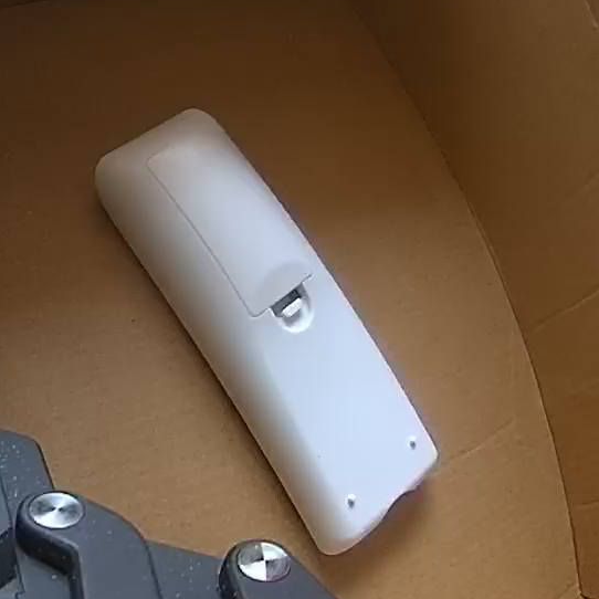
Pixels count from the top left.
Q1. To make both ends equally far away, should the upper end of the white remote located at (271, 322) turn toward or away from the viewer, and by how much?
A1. Turn it 2° away from the viewer.

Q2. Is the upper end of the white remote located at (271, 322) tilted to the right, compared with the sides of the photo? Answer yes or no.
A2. No.

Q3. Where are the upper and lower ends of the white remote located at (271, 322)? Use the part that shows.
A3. (137, 129) and (384, 525)

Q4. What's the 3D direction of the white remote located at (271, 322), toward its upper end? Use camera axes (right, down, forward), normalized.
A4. x=-0.57, y=-0.82, z=-0.02

